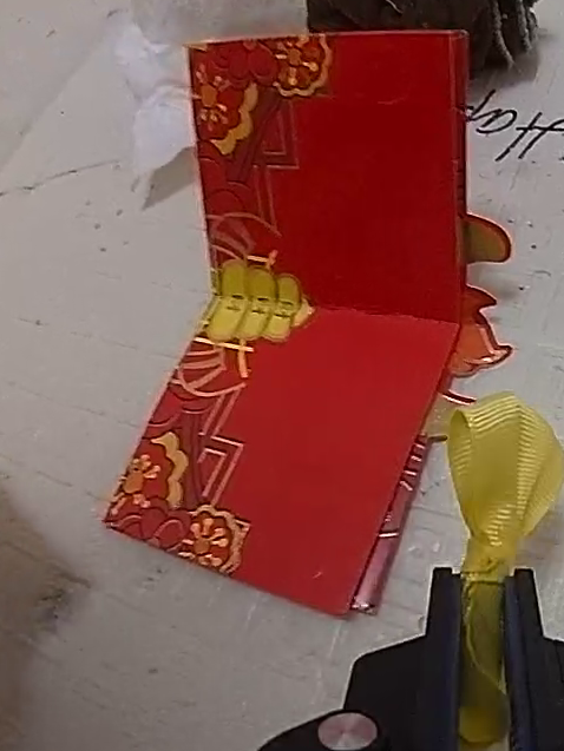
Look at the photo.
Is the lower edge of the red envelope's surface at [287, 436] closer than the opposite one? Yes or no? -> Yes.
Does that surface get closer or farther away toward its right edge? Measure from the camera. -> Closer.
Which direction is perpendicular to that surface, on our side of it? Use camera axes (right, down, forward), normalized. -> x=-0.36, y=-0.52, z=-0.77
